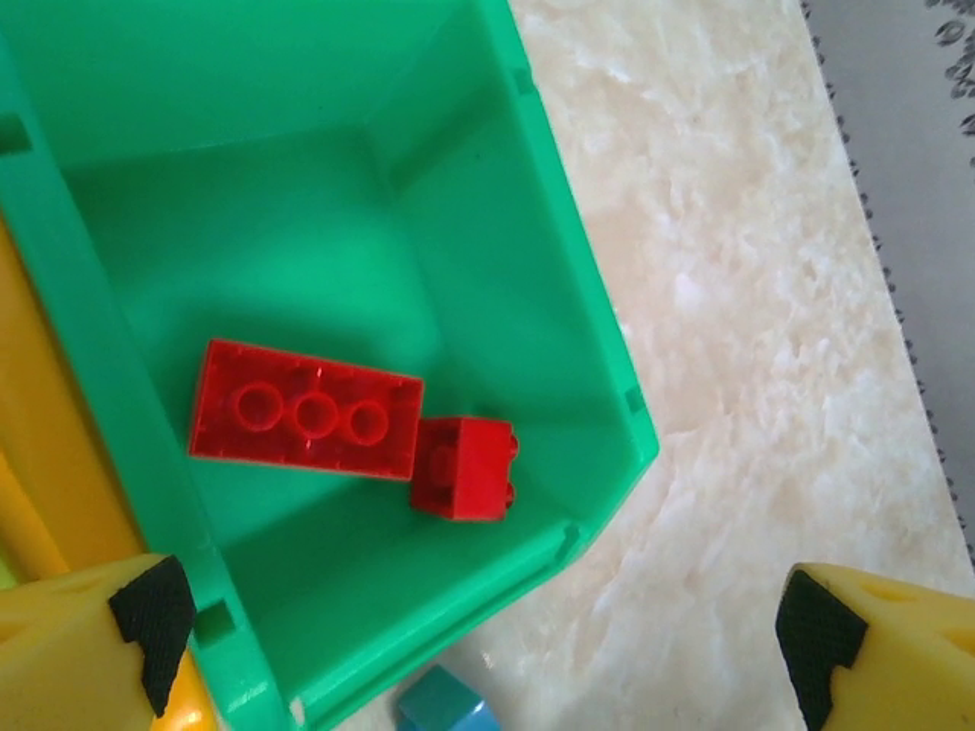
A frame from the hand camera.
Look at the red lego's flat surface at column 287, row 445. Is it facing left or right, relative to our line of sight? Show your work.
Normal (right, down, forward): (0.54, -0.05, -0.84)
Result: right
